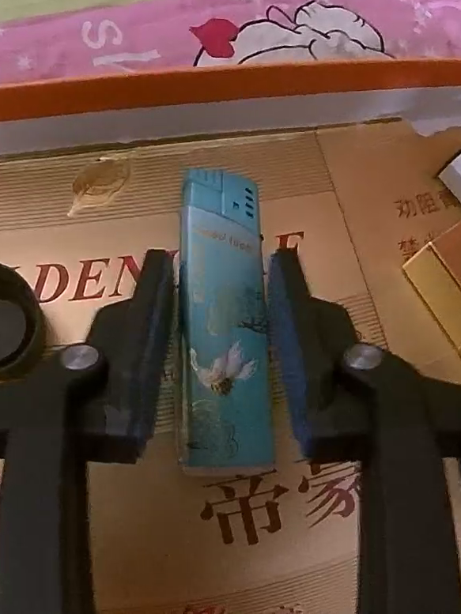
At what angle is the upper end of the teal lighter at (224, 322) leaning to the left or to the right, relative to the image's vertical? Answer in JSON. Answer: {"direction": "none", "degrees": 0}
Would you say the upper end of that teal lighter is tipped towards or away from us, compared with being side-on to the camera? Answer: away
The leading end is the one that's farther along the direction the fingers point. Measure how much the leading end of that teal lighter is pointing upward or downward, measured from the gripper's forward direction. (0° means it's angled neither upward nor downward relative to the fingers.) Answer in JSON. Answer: {"direction": "up", "degrees": 37}
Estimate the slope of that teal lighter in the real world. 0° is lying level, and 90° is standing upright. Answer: 4°
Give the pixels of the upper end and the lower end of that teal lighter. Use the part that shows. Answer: (223, 167) and (225, 474)
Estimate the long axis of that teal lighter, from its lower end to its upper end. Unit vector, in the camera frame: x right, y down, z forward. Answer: x=-0.01, y=-0.95, z=0.30
